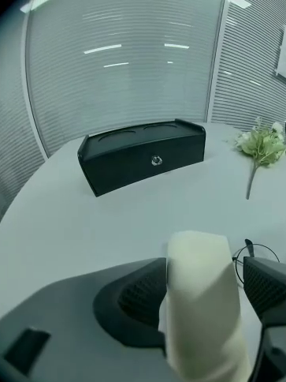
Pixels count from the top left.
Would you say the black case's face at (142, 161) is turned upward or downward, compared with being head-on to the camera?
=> Down
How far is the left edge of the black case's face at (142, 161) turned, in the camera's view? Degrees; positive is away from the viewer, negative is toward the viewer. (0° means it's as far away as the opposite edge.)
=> -16
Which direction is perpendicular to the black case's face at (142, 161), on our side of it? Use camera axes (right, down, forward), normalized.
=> x=0.29, y=0.51, z=-0.81
